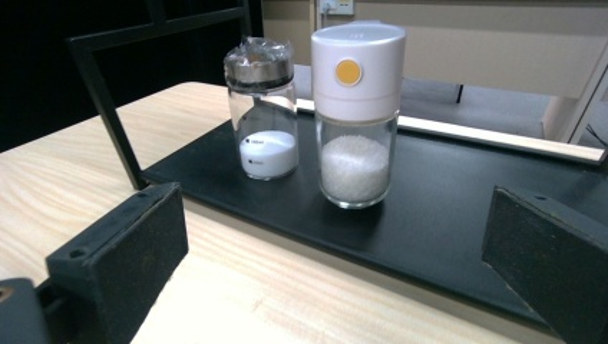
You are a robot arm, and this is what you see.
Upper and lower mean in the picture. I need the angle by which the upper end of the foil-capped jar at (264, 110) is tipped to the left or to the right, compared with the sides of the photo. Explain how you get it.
Ends: upper (256, 35); lower (271, 179)
Result: 6° left.
